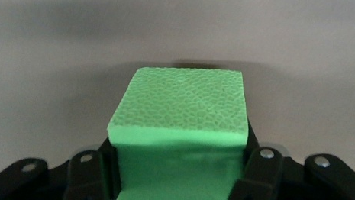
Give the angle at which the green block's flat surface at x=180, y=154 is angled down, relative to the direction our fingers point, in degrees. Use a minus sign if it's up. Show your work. Normal (right, down, forward): x=-0.13, y=0.50, z=-0.86
Fingers: x=0.08, y=-0.38, z=0.92
Result: 8
